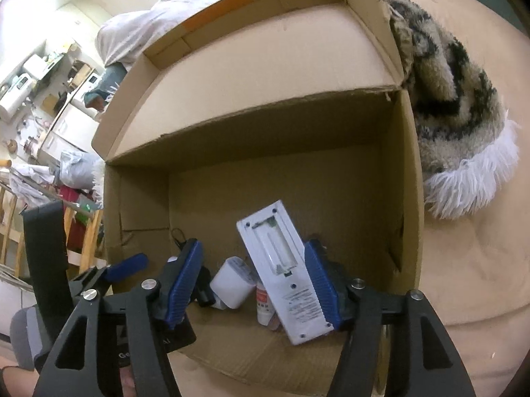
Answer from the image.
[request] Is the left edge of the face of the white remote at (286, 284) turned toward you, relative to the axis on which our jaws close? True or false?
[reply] False.
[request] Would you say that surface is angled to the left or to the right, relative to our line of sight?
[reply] To the left.
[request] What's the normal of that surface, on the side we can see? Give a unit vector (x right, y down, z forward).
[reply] [-0.25, -0.25, -0.94]
